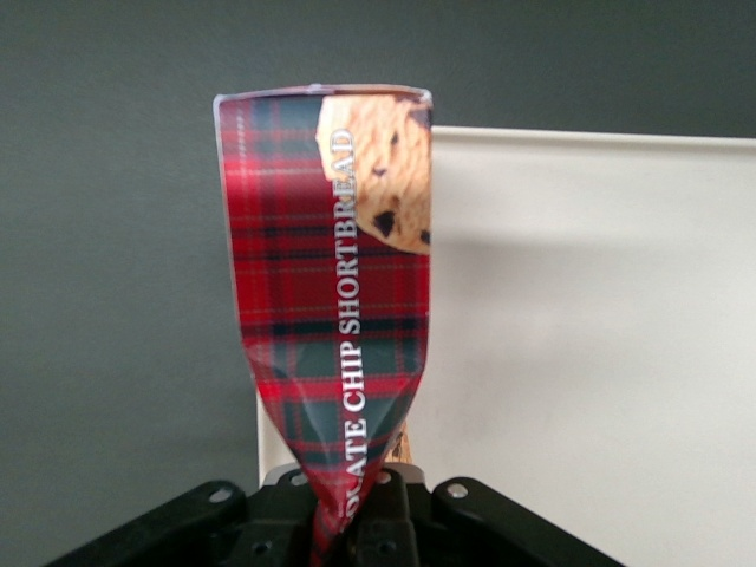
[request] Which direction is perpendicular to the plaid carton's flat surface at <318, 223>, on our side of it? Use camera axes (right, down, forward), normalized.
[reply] [0.04, 0.17, -0.99]
